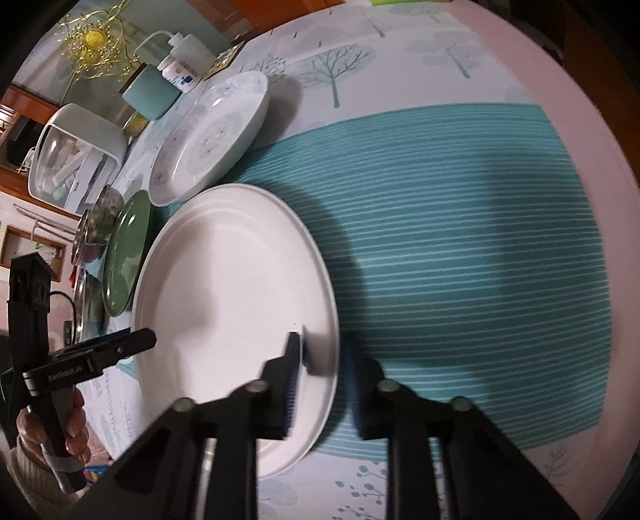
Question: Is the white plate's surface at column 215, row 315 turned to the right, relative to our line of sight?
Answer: No

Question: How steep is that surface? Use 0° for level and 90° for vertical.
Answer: 2 degrees

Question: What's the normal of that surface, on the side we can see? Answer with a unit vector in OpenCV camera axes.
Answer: x=-0.41, y=-0.20, z=-0.89

